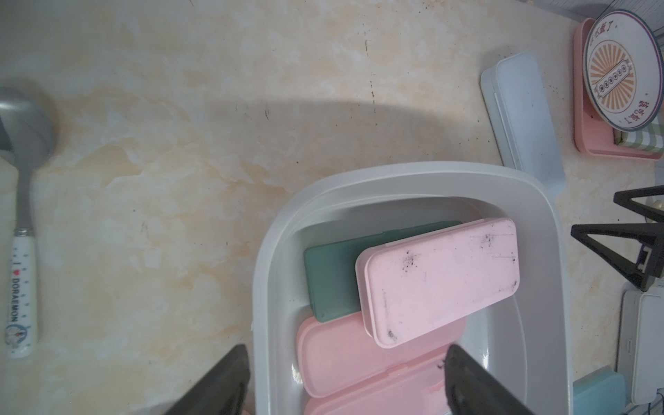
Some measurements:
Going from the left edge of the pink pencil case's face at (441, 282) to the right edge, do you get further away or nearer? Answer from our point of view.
further away
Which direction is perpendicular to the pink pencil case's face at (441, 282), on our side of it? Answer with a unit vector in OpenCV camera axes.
[0.30, -0.02, -0.95]
